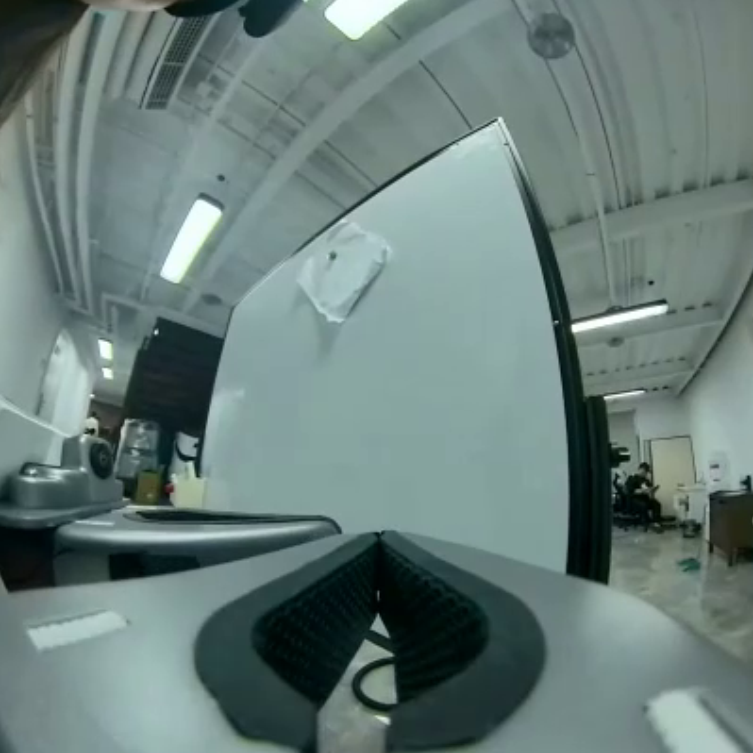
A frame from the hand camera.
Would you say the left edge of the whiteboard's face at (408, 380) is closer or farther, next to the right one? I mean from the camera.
farther
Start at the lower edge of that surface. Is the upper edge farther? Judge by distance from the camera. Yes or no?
yes
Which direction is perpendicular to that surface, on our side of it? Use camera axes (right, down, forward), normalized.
(-0.68, -0.28, -0.68)
